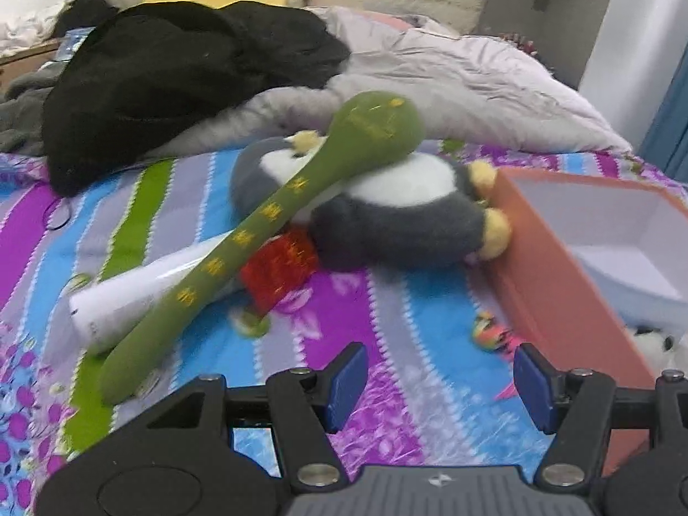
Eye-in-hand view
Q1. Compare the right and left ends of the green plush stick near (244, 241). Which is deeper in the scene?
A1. the right end

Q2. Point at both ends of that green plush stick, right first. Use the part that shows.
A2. (411, 102) and (100, 398)

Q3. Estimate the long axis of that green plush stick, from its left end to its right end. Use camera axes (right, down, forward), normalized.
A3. [0.65, -0.67, 0.37]

